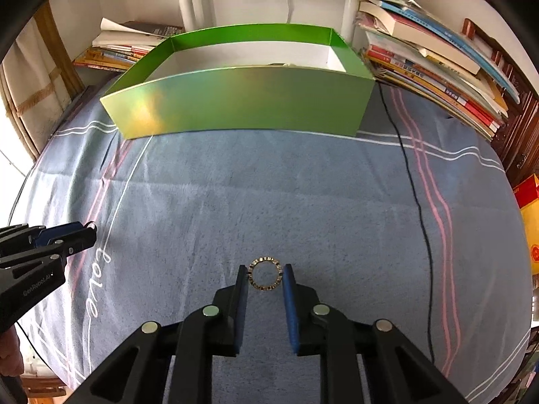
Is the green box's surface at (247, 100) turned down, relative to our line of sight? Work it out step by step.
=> Normal (right, down, forward): (-0.06, 0.88, -0.46)
Result: yes
